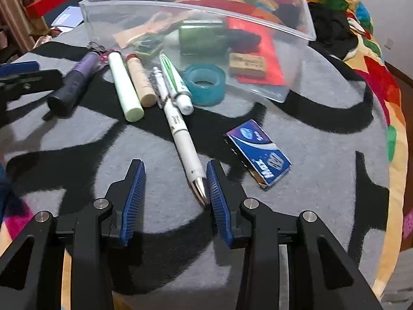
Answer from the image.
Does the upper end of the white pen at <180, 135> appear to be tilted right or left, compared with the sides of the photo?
left
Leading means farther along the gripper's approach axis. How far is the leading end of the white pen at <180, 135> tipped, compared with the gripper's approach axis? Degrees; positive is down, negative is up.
-36
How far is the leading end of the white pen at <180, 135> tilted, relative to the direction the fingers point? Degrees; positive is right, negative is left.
-20
